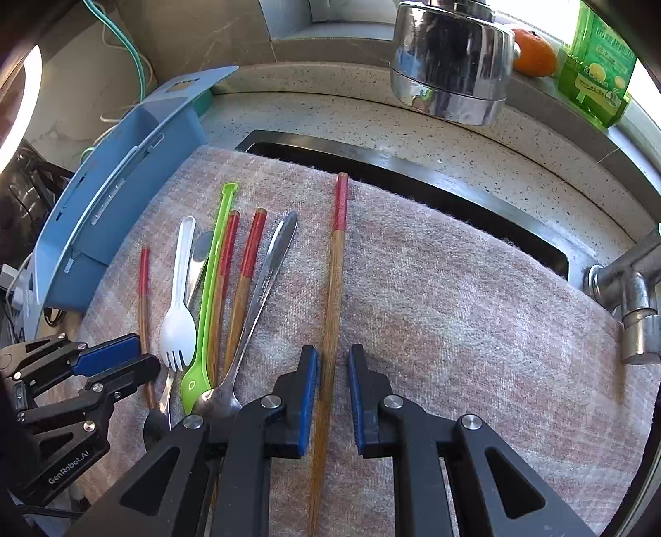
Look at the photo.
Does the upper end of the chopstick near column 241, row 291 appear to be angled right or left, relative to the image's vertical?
right
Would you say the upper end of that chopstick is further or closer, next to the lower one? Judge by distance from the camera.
further
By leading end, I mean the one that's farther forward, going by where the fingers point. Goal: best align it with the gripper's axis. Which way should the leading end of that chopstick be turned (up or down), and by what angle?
turn it 56° down
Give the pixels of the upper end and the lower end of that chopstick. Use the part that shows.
column 263, row 208 and column 227, row 376
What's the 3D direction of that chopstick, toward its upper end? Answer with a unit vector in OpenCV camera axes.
x=0.11, y=-0.92, z=0.39
